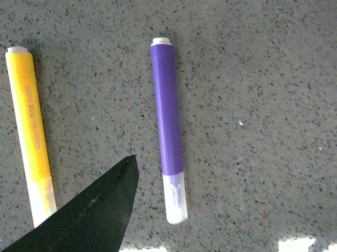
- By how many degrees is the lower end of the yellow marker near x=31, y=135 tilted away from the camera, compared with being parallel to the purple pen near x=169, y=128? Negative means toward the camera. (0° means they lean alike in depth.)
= 0
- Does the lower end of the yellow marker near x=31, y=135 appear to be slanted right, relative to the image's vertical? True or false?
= true
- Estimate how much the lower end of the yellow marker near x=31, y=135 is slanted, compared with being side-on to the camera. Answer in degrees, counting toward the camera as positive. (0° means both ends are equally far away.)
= -3
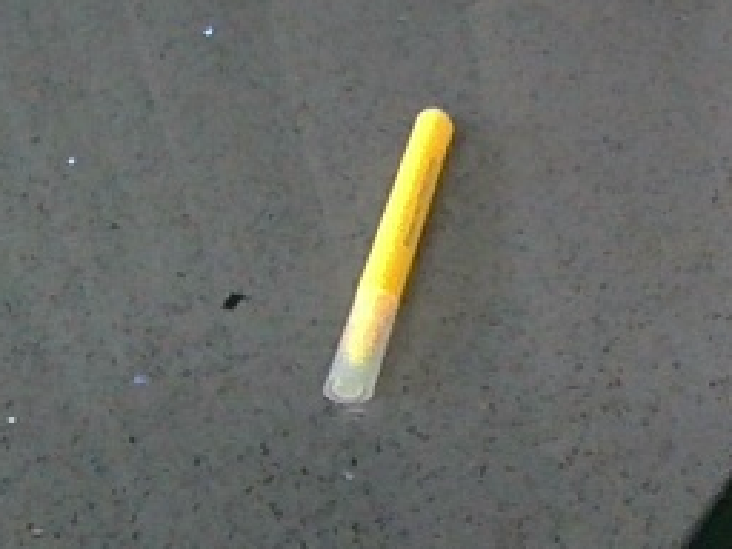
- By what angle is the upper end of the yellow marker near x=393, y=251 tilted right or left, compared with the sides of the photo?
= 18° right
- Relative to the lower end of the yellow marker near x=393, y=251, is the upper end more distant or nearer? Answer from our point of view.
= more distant
